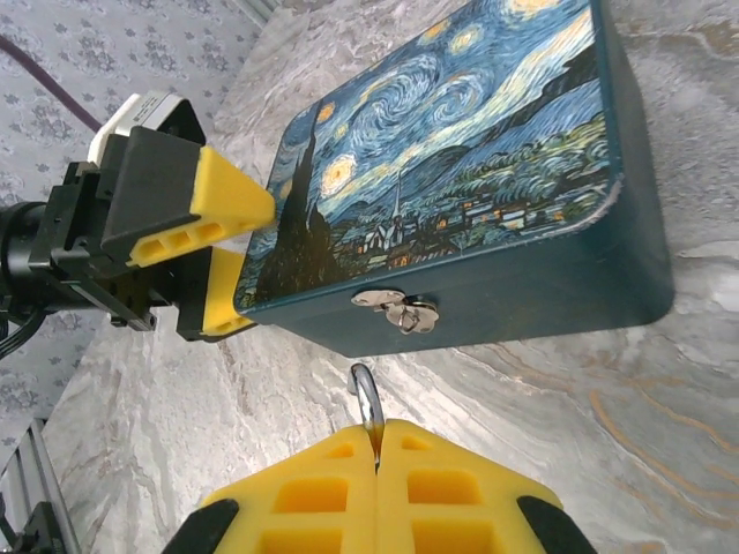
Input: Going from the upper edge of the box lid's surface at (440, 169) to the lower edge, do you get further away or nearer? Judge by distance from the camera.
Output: Nearer.
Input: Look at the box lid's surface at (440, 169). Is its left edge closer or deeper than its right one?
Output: Deeper.
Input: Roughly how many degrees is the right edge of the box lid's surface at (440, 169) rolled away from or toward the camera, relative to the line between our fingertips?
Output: Toward by 40°.
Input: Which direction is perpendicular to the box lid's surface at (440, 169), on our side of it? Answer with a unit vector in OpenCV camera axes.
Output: [-0.65, -0.42, -0.63]
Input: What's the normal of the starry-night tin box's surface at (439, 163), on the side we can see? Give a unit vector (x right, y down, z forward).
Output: [-0.65, -0.41, -0.64]
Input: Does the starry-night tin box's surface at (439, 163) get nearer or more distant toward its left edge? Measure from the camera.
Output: More distant.
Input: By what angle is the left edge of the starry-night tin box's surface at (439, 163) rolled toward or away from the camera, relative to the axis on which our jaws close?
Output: Away by 40°.
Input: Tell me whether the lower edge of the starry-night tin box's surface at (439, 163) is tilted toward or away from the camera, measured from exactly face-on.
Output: Toward.
